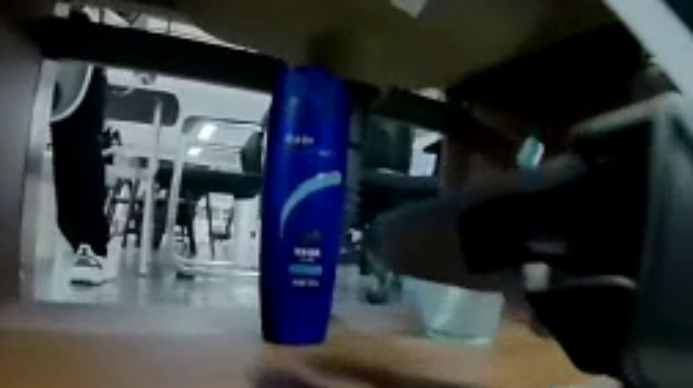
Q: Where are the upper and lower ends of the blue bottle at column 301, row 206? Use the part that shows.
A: column 312, row 67 and column 292, row 343
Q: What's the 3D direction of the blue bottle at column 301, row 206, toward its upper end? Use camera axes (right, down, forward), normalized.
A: (0.07, -1.00, 0.07)
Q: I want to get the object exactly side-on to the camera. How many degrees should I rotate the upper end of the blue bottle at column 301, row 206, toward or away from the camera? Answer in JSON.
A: {"turn": "toward", "degrees": 2}
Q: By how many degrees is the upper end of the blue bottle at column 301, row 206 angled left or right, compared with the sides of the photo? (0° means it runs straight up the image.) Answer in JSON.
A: {"direction": "right", "degrees": 4}
